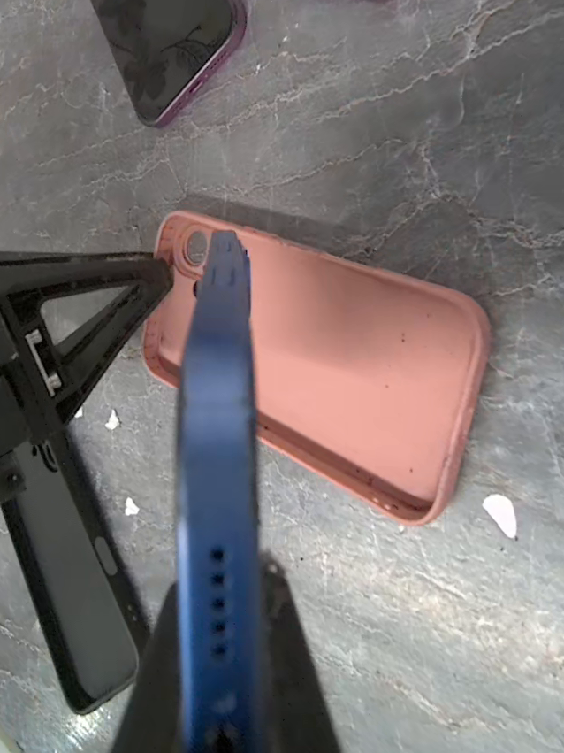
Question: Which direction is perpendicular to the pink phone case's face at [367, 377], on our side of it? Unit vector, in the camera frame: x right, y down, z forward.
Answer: [-0.57, 0.09, -0.82]

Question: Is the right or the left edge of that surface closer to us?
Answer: right

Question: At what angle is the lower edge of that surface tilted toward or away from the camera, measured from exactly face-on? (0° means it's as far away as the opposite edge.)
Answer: away by 6°

